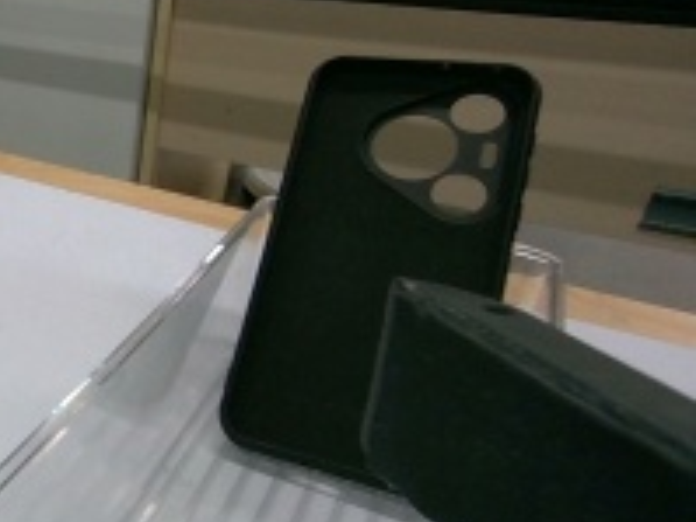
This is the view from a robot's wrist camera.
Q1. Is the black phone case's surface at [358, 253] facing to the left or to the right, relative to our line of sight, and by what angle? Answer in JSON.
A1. {"direction": "right", "degrees": 6}

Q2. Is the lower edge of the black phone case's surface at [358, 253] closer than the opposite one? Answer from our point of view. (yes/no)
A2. yes

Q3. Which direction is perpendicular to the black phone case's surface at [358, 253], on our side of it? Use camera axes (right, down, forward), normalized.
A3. (0.09, -0.38, -0.92)

